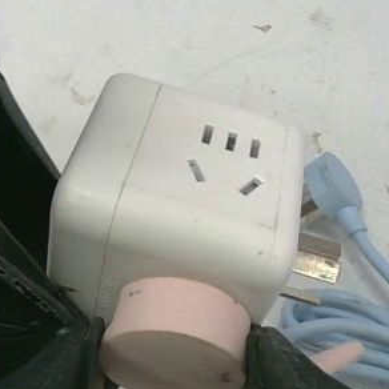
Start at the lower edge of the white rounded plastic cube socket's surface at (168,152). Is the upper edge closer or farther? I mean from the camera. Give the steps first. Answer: Normal (right, down, forward): x=0.19, y=-0.65, z=-0.73
Result: Farther
